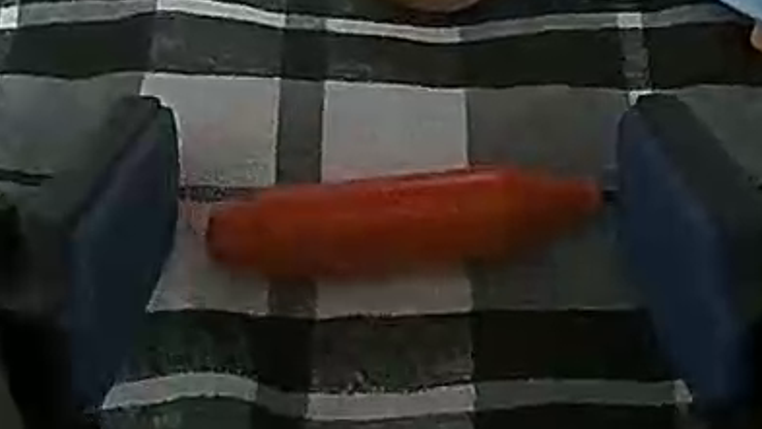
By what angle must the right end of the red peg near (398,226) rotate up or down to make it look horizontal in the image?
Turn it down by 6 degrees.
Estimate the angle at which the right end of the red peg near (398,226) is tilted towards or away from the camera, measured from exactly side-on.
Away from the camera by 6 degrees.
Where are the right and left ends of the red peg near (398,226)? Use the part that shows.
(605,203) and (192,243)
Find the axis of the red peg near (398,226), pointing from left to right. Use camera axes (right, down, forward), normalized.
x=0.99, y=-0.10, z=0.10
